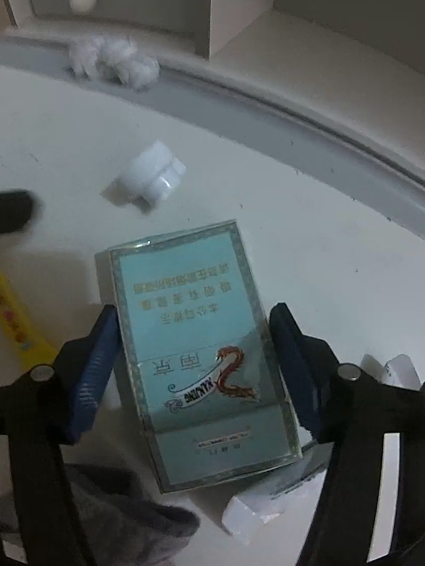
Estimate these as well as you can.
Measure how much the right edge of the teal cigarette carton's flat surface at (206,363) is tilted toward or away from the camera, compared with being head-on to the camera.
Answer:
away by 1 deg
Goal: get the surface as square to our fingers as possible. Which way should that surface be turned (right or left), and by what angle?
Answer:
turn it right by 2 deg
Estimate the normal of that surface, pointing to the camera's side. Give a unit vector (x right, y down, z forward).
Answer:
(0.03, -0.25, -0.97)
